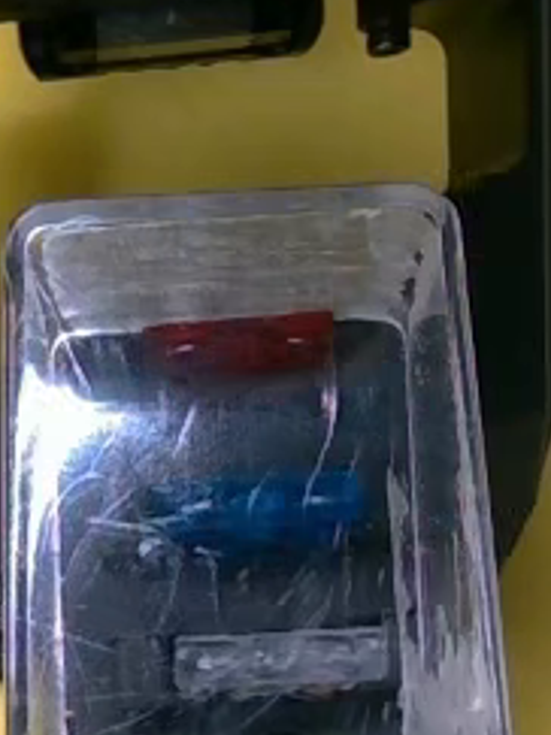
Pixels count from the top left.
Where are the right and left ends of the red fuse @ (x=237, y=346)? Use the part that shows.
(x=332, y=339) and (x=144, y=353)

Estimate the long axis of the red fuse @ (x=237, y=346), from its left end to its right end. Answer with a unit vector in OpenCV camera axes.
(0.99, -0.06, 0.10)

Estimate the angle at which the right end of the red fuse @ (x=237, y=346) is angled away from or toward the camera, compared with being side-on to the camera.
away by 4 degrees

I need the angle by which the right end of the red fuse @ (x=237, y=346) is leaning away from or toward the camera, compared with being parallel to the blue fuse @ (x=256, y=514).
toward by 4 degrees

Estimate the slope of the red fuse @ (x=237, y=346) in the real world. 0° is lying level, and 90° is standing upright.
4 degrees

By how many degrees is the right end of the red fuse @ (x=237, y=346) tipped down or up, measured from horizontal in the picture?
up by 4 degrees

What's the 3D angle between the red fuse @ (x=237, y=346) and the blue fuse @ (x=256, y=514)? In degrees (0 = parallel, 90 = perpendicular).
6 degrees

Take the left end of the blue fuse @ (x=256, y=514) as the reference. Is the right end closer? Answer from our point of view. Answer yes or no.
no

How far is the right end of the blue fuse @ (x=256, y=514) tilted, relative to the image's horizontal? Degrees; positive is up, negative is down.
1

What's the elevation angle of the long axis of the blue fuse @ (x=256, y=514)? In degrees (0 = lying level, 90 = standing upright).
2 degrees

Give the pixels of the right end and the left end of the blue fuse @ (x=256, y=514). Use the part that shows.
(x=364, y=512) and (x=149, y=516)

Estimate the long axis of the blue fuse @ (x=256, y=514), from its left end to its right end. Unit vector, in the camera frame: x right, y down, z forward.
(0.98, 0.01, 0.18)

